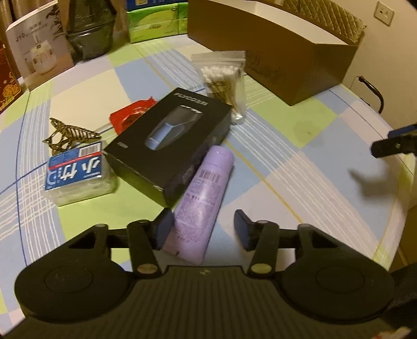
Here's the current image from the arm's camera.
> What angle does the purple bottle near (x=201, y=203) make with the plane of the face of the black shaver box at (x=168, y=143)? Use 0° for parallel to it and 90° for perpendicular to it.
8°
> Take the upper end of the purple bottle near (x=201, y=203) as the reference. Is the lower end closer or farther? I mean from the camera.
Closer
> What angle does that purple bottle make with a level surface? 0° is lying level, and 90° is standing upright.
6°
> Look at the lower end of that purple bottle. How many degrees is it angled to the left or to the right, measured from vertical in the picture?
To the left by 20°
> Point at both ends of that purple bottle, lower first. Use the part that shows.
(x=180, y=258) and (x=221, y=146)
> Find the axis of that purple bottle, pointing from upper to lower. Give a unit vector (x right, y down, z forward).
[-0.32, 0.84, -0.43]
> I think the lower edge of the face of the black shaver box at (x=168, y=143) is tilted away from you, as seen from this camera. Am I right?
No
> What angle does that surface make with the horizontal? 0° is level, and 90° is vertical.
2°
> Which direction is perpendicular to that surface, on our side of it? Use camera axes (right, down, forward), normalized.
[0.07, -0.55, -0.83]
